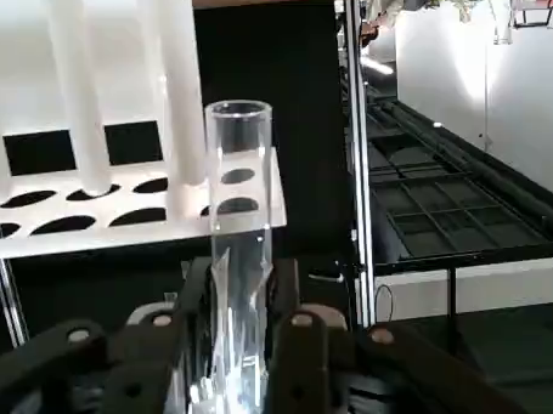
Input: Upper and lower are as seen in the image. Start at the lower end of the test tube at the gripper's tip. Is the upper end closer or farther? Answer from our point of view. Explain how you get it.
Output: Ends: upper (241, 101); lower (239, 412)
Axis, lower to upper (right, down, forward): [0.02, -0.94, -0.35]
Result: closer
